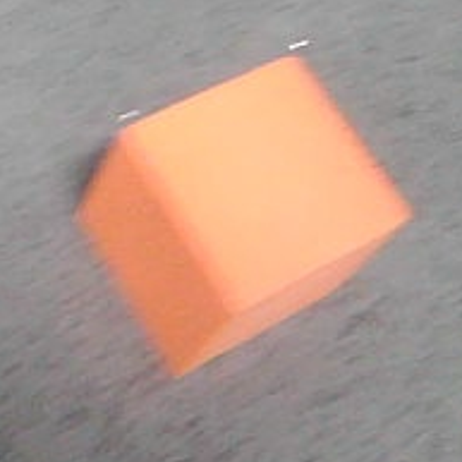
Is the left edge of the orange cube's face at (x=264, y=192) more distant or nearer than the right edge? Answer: nearer
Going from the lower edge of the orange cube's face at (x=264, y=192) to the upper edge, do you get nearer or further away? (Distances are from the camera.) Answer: further away
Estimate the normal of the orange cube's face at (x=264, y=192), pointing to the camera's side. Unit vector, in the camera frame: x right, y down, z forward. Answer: [0.31, -0.41, -0.86]
